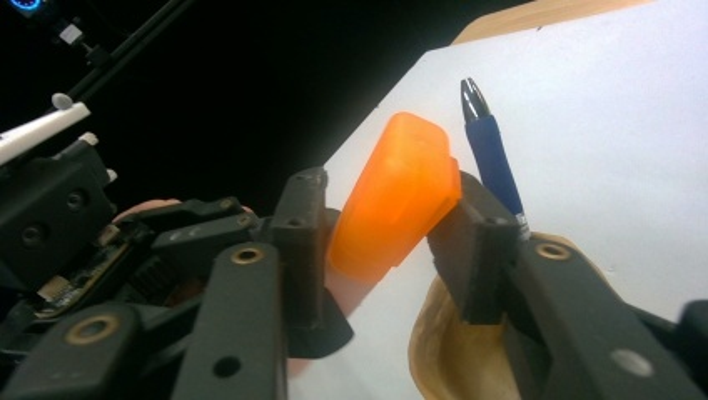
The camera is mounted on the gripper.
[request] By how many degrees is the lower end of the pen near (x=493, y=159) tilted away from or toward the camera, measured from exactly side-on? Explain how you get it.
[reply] Ends: lower (x=525, y=239); upper (x=461, y=81)
Axis, upper to lower (right, down, forward): [0.38, 0.92, 0.02]
Result: Away by 4°
